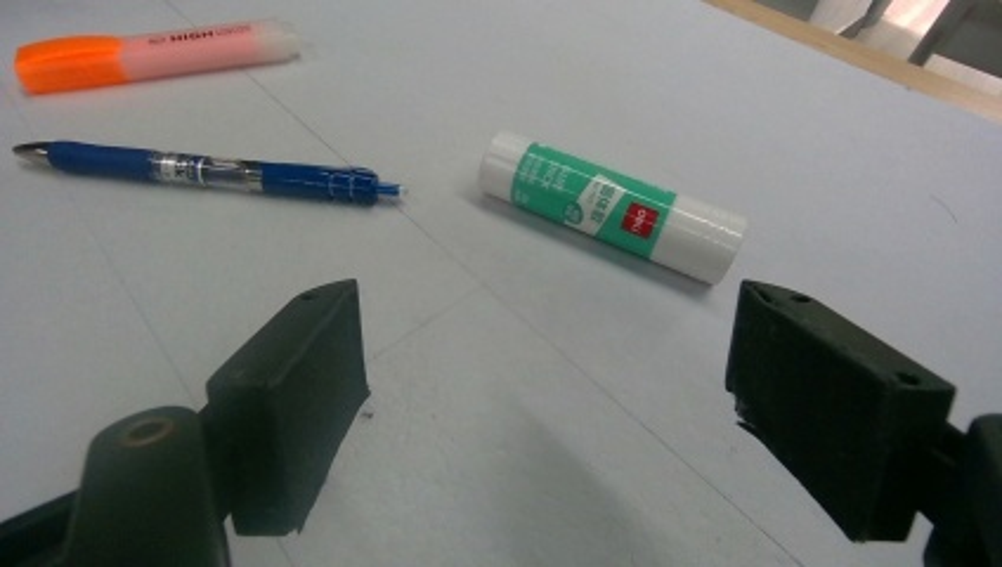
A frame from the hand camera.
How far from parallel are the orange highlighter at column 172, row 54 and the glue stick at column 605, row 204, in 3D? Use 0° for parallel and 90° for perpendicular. 52 degrees
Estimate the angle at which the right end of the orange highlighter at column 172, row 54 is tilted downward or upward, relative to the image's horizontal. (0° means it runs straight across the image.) 7 degrees up
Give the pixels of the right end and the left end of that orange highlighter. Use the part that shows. column 297, row 38 and column 16, row 71
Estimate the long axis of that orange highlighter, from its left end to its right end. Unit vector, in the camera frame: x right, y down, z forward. (0.91, -0.28, 0.32)
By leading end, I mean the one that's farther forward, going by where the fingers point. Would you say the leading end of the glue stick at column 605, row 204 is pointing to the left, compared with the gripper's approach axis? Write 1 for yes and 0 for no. 1
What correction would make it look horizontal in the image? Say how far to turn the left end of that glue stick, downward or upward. Turn it 21 degrees down
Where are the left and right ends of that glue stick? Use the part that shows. column 483, row 159 and column 735, row 253
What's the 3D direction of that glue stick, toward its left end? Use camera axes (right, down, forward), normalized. (-0.89, -0.39, 0.25)
